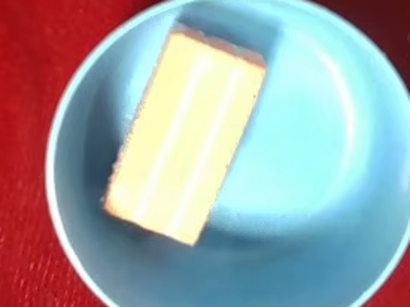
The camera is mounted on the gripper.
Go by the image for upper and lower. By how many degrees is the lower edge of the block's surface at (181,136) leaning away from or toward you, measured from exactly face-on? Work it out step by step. Normal (right, down, forward): [0.02, 0.27, -0.96]
Result: 14° away.
